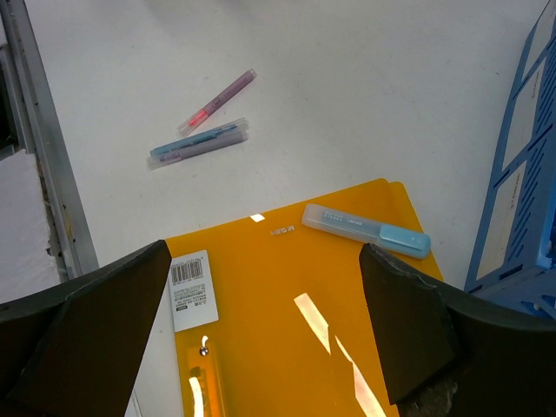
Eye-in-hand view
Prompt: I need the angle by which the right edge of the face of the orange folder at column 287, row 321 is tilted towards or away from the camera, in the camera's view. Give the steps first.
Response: Normal (right, down, forward): [-0.11, -0.41, -0.90]
Result: Towards the camera by 5 degrees.

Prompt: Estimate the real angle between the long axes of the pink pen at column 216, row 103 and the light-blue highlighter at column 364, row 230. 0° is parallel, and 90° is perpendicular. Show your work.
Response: Ends: left column 179, row 134; right column 254, row 71
Axis, right to left (right, down, forward): [-0.71, 0.68, -0.17]
Other ends: right column 430, row 249; left column 303, row 212
Other axis, left to right: [0.91, 0.27, -0.31]
Result: 65 degrees.

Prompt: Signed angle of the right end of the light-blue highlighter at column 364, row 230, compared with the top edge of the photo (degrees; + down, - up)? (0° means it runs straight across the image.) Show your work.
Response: Ends: right column 430, row 249; left column 303, row 212
Result: 16

